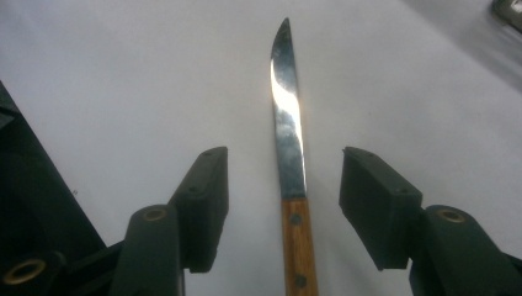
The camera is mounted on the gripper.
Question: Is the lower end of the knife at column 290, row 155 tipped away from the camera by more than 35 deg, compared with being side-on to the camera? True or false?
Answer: False

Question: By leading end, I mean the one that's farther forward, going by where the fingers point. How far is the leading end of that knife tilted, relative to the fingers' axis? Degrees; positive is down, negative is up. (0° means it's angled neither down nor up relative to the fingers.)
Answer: -53

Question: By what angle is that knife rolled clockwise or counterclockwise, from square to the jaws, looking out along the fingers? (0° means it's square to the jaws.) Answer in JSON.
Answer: {"direction": "counterclockwise", "degrees": 3}

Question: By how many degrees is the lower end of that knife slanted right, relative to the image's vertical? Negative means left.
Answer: 5

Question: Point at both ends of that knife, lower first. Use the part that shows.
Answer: column 302, row 295 and column 278, row 20

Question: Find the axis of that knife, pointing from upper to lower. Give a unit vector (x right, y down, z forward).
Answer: [0.05, 0.94, -0.33]

